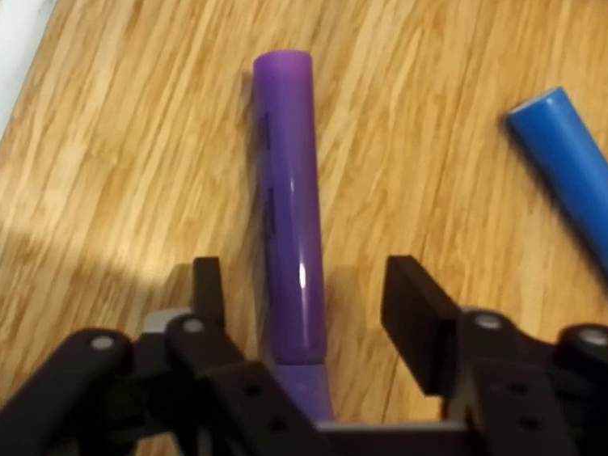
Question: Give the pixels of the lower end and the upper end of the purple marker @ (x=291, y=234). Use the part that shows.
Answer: (x=298, y=420) and (x=285, y=50)

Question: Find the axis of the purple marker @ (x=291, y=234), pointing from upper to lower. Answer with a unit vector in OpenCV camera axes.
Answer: x=0.04, y=1.00, z=-0.05

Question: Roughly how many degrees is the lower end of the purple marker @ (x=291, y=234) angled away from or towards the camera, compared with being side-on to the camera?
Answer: 2° towards

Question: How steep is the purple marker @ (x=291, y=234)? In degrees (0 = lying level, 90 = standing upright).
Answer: 3°

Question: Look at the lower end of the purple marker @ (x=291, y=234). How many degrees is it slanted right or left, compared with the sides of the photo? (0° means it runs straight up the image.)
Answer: 2° right

